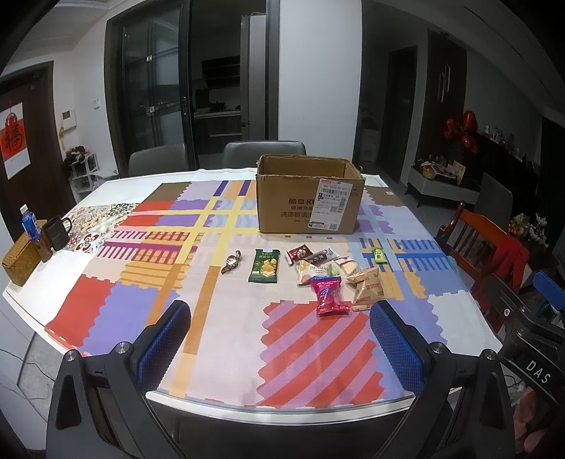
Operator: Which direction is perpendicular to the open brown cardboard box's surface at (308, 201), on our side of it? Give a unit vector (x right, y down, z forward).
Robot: [0.01, 0.60, -0.80]
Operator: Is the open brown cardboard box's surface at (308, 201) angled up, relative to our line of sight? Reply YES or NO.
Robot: NO
